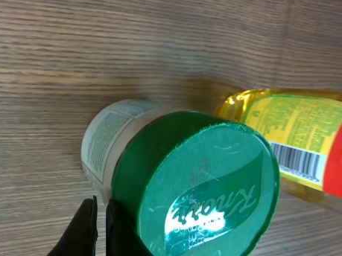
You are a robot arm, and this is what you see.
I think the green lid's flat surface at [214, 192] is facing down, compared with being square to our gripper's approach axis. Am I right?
no
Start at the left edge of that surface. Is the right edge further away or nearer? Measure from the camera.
further away
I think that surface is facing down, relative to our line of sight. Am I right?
yes
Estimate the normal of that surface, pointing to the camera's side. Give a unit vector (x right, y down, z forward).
(0.57, 0.18, -0.80)
